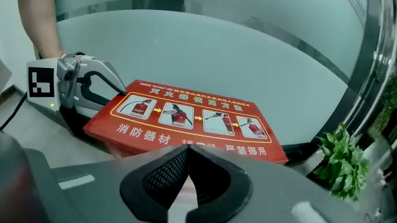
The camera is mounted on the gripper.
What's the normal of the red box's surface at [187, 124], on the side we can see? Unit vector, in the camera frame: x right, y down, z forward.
(0.26, -0.73, -0.63)
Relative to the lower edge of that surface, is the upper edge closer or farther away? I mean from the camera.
farther away
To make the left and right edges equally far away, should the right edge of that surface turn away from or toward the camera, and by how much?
turn it toward the camera by 15 deg
